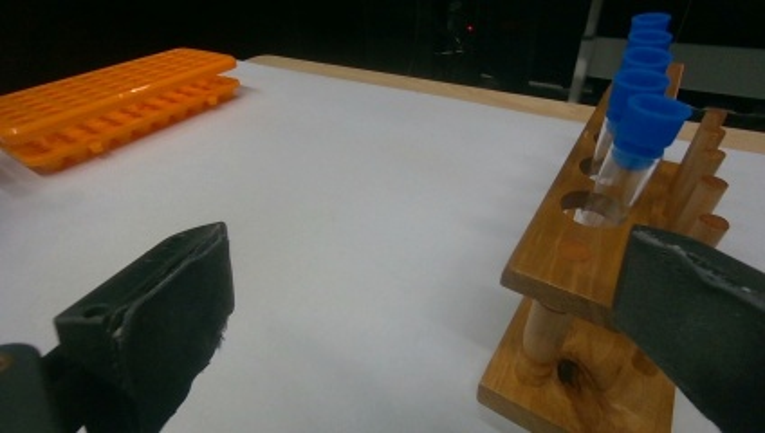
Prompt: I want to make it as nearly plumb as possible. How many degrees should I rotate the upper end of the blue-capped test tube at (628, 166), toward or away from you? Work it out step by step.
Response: Ends: upper (662, 96); lower (598, 229)
Axis, lower to upper (right, down, forward): [-0.09, -0.67, -0.74]
Up: [-0.06, -0.79, -0.61]
Result: Turn it 10° away from me

